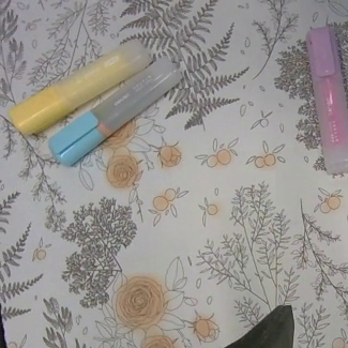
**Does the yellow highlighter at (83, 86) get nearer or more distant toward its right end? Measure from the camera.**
Nearer

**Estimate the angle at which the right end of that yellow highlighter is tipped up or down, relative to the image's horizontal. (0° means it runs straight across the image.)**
Up by 31°

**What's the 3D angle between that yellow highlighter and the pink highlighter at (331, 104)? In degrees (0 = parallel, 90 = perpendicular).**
64°

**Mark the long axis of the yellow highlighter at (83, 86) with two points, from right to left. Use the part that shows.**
(145, 49) and (15, 127)

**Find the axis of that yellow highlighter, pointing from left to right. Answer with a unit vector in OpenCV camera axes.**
(0.82, -0.57, -0.11)

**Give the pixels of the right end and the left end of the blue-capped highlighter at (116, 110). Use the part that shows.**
(175, 65) and (55, 158)

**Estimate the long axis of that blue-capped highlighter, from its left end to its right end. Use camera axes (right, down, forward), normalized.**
(0.76, -0.65, -0.05)

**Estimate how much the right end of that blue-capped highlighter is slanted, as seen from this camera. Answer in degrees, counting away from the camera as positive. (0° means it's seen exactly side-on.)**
-3

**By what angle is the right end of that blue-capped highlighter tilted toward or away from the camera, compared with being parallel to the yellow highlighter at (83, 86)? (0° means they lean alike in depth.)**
Away from the camera by 4°

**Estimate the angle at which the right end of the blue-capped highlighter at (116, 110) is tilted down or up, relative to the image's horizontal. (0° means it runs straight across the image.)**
Up by 38°

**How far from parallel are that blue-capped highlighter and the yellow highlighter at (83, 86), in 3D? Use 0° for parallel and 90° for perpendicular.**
7°

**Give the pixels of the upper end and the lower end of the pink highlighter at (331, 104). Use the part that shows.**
(319, 27) and (342, 173)

